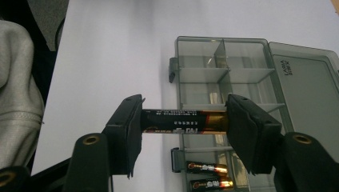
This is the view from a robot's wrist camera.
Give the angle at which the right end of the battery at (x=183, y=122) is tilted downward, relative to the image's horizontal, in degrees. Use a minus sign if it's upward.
2
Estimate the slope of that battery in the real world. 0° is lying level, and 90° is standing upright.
1 degree
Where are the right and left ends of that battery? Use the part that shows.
(x=228, y=123) and (x=141, y=120)
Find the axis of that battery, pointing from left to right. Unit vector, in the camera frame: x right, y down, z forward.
[1.00, 0.04, 0.06]
